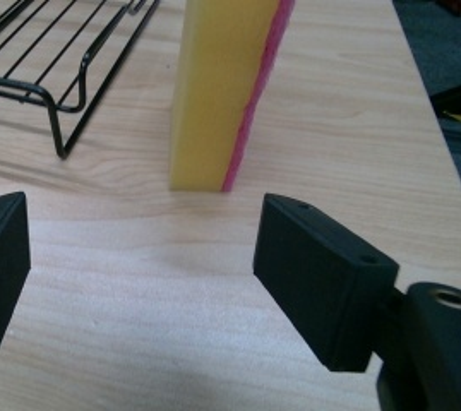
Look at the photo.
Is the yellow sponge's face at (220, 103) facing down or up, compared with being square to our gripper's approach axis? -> down
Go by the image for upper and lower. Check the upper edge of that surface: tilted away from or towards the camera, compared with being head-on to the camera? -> towards the camera
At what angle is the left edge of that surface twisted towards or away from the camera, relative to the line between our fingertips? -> 7° away from the camera
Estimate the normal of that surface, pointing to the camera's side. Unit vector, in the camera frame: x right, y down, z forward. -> x=0.06, y=0.80, z=-0.59
